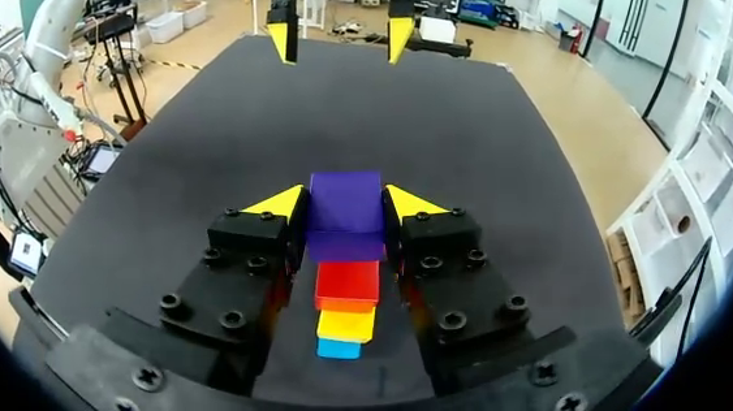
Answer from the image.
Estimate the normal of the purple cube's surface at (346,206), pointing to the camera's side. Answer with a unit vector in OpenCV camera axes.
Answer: x=0.03, y=-0.51, z=-0.86
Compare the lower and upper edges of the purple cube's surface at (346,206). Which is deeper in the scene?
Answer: Upper.
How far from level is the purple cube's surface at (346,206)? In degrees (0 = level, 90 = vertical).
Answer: 6 degrees.
